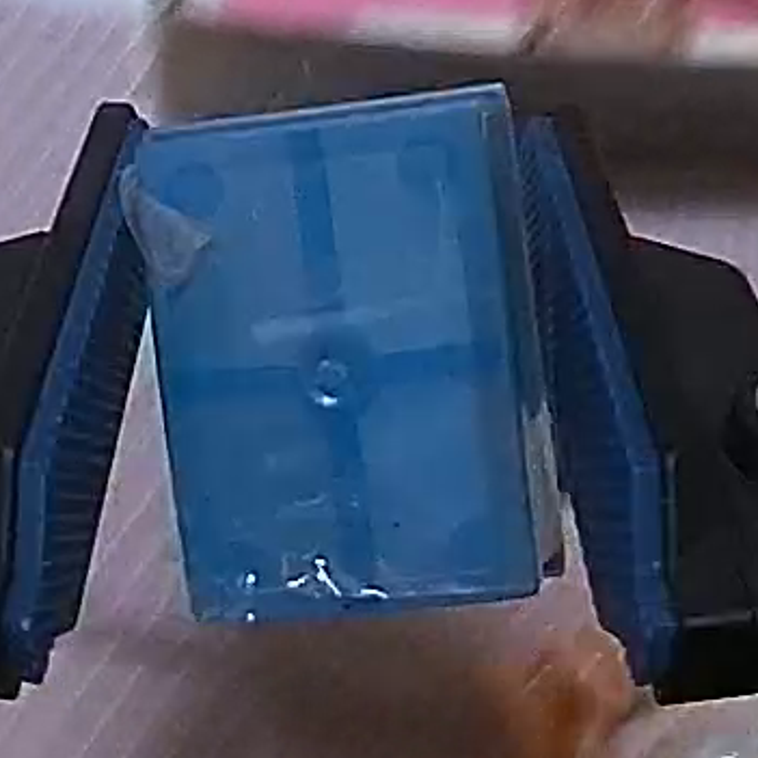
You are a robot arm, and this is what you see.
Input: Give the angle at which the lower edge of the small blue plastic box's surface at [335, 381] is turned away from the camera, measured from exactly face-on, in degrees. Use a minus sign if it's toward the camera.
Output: 4
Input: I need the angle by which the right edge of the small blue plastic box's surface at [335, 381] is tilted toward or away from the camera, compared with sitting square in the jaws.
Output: 2° toward the camera.
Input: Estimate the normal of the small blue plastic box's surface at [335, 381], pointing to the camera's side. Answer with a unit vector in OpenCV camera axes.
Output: (0.02, 0.07, -1.00)
